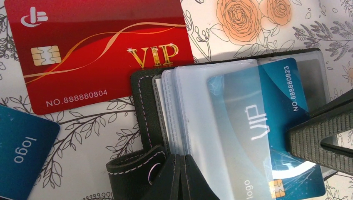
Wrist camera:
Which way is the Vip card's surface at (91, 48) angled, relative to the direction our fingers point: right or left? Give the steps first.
Normal (right, down, forward): x=0.35, y=-0.05, z=-0.93
Fingers: x=0.02, y=-0.42, z=0.91
Result: Right
